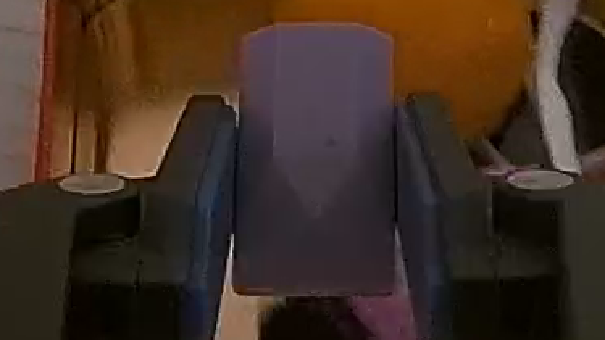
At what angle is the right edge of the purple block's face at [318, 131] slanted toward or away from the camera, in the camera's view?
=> 5° away.
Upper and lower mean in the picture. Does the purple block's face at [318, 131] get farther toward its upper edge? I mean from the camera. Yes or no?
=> Yes.
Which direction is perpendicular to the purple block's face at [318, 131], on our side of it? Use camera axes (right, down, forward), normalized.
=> [0.06, -0.50, -0.86]
